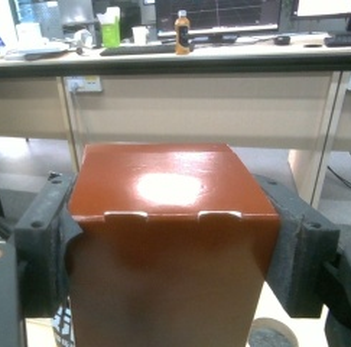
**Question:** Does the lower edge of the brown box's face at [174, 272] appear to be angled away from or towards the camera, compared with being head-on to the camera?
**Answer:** Away from the camera.

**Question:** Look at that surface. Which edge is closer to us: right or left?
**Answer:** The left edge.

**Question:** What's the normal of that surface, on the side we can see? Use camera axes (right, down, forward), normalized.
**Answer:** [0.20, 0.44, -0.87]

